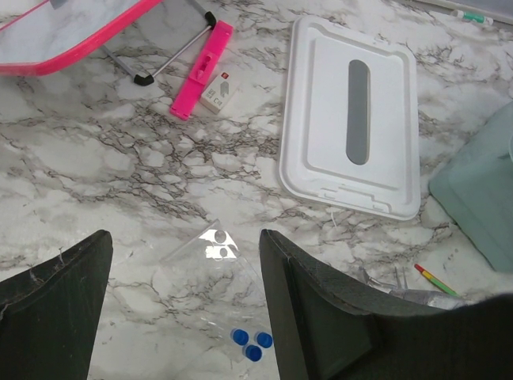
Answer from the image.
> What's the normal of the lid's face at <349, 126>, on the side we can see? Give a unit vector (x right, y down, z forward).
x=0.36, y=-0.27, z=-0.89
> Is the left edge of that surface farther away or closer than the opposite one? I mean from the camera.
closer
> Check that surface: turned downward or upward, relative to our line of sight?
up
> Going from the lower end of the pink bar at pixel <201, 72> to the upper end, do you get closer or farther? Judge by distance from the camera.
farther
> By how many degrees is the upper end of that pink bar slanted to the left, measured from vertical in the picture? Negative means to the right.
-28
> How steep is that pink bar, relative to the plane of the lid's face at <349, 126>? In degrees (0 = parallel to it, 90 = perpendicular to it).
3 degrees
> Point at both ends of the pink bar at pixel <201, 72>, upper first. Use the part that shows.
<227, 23> and <177, 117>
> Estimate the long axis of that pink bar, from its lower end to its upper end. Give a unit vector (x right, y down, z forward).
x=0.36, y=-0.87, z=0.34
